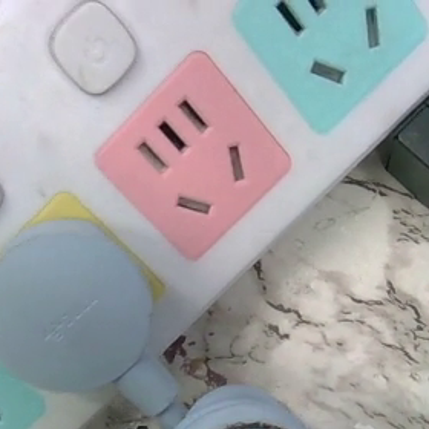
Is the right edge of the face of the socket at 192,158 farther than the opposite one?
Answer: Yes
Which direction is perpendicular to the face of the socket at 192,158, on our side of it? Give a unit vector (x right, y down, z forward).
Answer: (0.24, 0.19, -0.95)
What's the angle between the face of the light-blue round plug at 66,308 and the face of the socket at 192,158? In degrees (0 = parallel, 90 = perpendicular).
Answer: 9°
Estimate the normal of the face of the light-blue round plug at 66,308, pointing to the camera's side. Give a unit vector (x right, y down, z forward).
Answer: (0.27, 0.03, -0.96)
